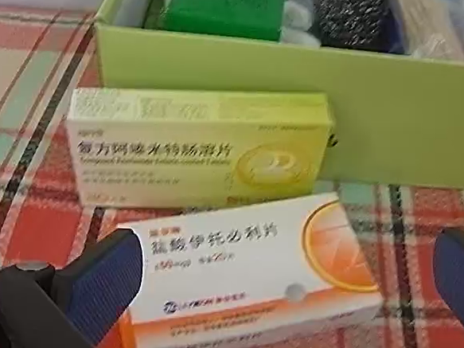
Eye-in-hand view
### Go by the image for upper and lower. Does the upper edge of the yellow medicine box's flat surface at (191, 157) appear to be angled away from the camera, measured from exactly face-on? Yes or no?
no

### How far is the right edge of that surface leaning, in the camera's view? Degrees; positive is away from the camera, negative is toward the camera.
1

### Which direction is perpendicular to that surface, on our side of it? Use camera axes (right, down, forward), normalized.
x=0.06, y=0.76, z=-0.64

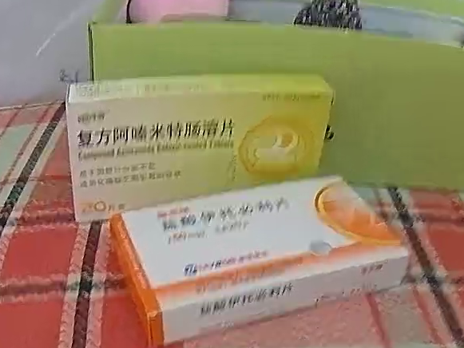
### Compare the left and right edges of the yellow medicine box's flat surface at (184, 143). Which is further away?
the right edge

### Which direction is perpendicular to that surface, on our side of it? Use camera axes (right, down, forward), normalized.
x=0.19, y=0.50, z=-0.84

